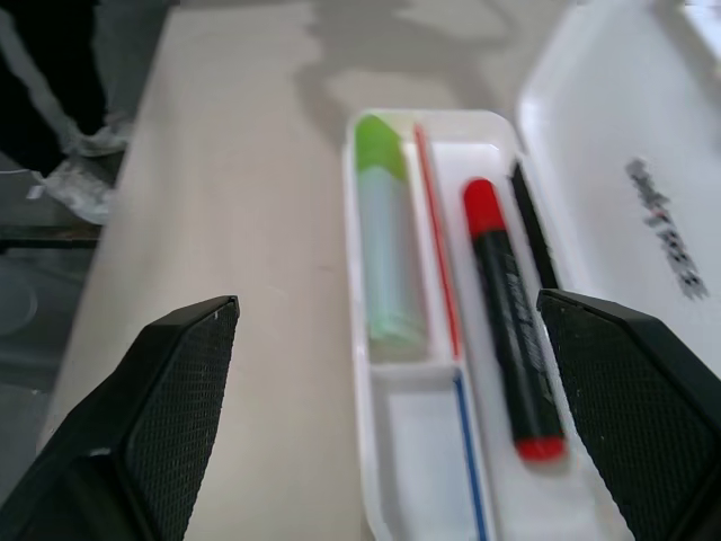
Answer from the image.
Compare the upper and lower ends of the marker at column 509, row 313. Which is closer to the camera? Lower
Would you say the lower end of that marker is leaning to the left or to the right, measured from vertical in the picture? Right
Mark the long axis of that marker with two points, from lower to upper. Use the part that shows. column 545, row 461 and column 474, row 179
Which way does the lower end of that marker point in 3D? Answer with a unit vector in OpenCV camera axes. (0.08, 0.88, -0.47)
